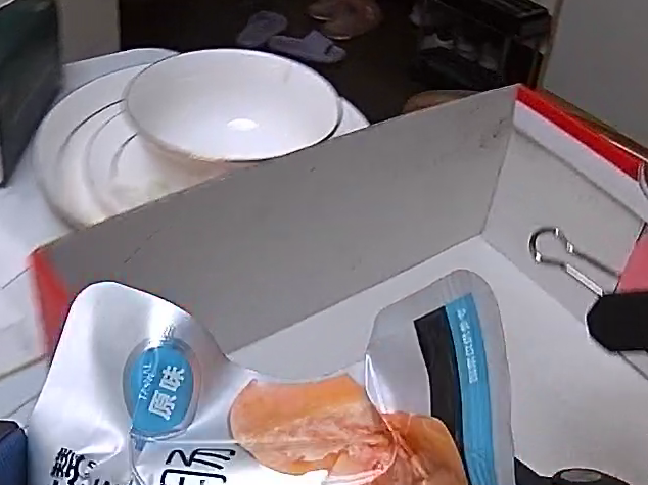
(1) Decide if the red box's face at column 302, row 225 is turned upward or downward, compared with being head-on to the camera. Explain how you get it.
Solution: Normal (right, down, forward): [0.62, 0.54, -0.58]
Result: Downward
